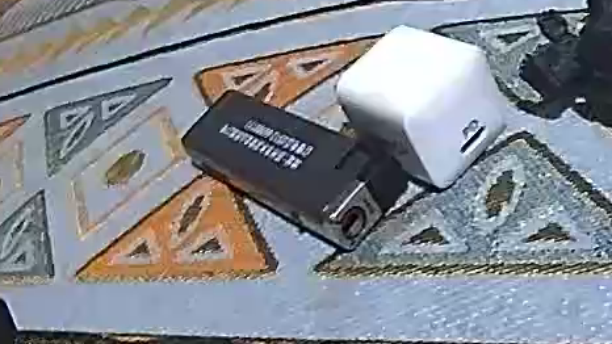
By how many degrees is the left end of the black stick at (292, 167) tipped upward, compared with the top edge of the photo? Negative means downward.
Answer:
27
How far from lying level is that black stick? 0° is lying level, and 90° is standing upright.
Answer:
1°.
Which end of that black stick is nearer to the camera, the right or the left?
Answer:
The right end.
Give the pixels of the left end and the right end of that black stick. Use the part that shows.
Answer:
(192, 115) and (394, 218)
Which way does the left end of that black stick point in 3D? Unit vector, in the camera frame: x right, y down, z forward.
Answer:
x=-0.58, y=-0.28, z=0.76
